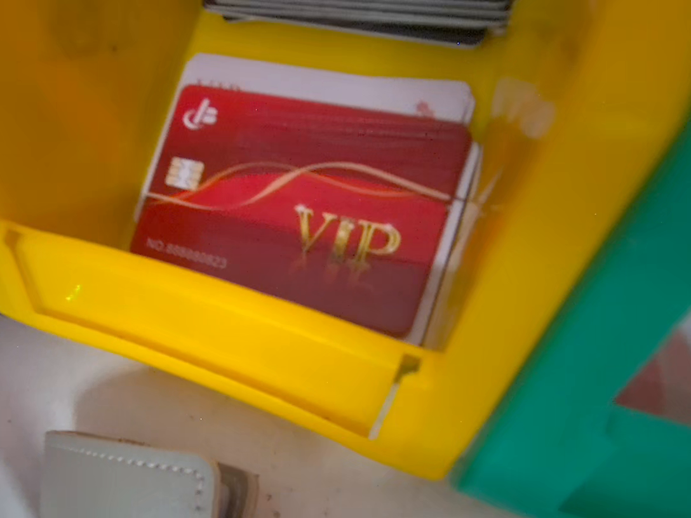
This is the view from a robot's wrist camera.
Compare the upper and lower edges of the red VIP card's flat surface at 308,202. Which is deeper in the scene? Upper.
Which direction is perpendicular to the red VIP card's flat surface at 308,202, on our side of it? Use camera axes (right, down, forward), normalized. x=-0.03, y=-0.37, z=-0.93
